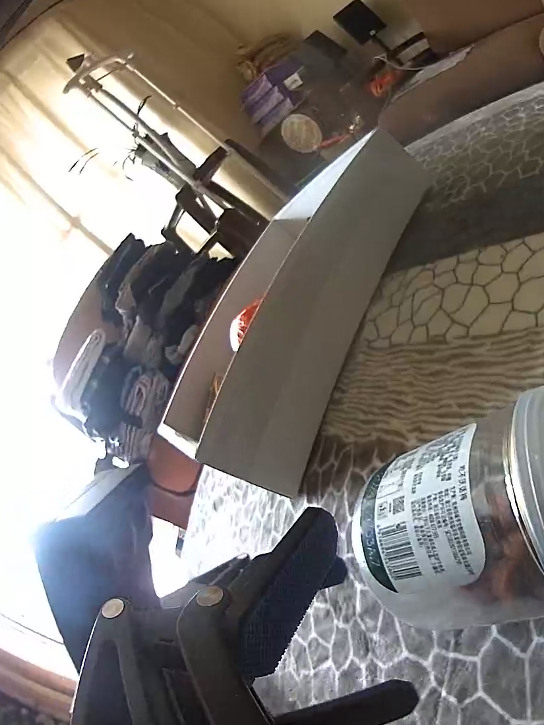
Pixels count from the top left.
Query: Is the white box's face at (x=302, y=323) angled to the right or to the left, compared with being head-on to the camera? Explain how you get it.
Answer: Normal (right, down, forward): x=0.42, y=-0.06, z=-0.91
Result: right
